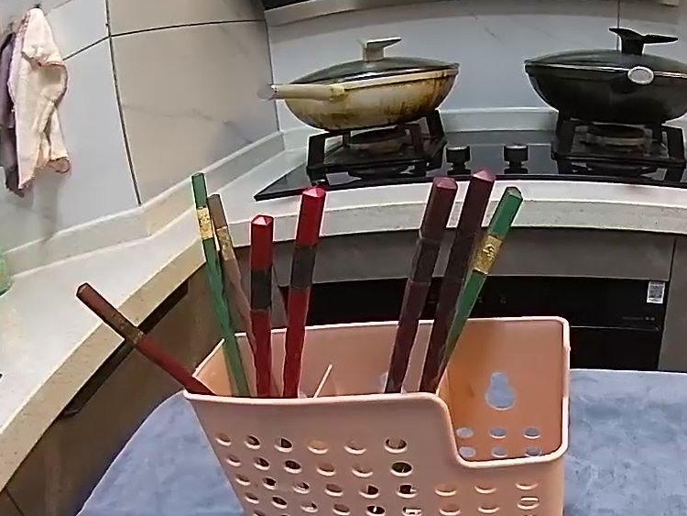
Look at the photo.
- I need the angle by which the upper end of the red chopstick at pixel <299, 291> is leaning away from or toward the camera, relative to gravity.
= Toward by 15 degrees.
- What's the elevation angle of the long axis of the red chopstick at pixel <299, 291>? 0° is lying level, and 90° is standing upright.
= 68 degrees.
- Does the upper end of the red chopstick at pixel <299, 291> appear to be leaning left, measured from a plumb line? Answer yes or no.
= No.
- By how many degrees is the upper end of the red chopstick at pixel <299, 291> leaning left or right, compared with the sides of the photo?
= Right by 7 degrees.
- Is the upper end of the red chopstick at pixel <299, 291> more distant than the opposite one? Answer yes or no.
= No.
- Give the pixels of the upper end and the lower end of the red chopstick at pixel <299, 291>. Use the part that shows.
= <315, 186> and <290, 397>
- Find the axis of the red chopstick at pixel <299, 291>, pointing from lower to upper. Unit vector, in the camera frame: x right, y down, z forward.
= (0.14, -0.85, -0.51)
